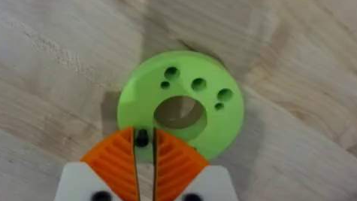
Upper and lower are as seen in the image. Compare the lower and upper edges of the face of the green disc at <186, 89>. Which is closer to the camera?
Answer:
Upper
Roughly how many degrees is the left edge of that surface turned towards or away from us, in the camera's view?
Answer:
Towards by 6 degrees
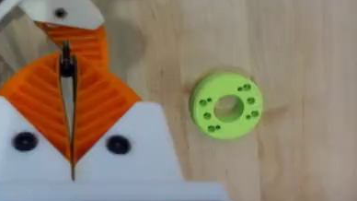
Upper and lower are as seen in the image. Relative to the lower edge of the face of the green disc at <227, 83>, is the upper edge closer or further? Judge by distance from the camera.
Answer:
Closer
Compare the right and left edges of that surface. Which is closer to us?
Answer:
Left
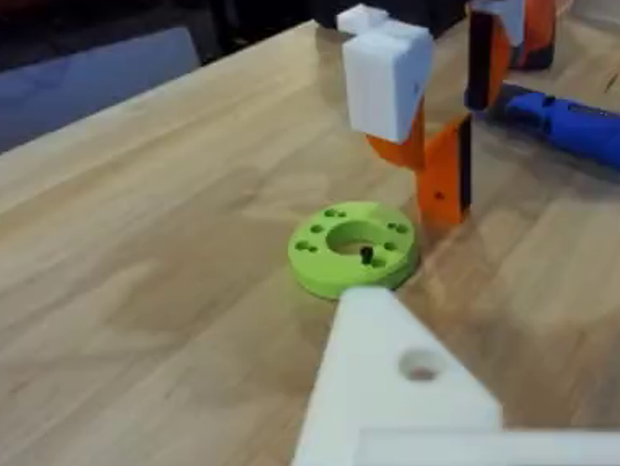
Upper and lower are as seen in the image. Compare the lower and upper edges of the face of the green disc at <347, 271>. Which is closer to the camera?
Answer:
Lower
